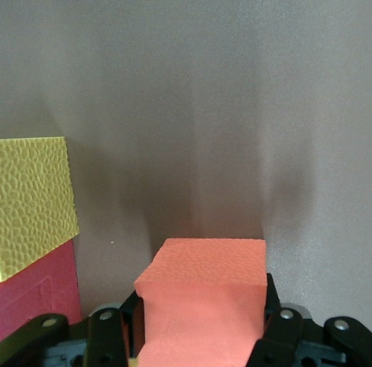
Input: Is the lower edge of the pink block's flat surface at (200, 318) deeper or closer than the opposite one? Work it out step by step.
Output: Normal (right, down, forward): [-0.21, 0.15, -0.96]
Result: Deeper
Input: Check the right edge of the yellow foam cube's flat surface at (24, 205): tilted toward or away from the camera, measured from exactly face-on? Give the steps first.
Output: Normal (right, down, forward): [0.97, -0.04, -0.22]
Result: Away
